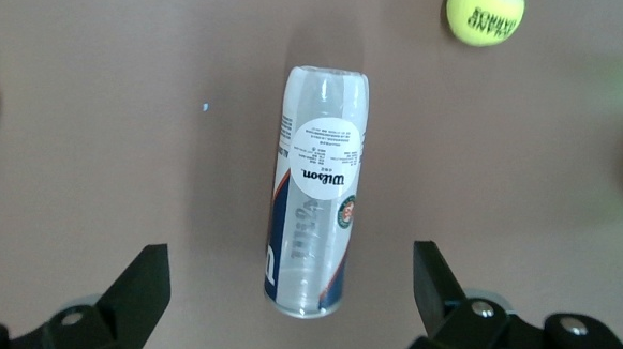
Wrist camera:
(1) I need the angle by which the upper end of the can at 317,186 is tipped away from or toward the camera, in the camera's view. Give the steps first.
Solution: Ends: upper 331,68; lower 301,318
Axis, lower to upper (right, down, forward): [0.11, -0.95, -0.30]
Result: 21 deg toward
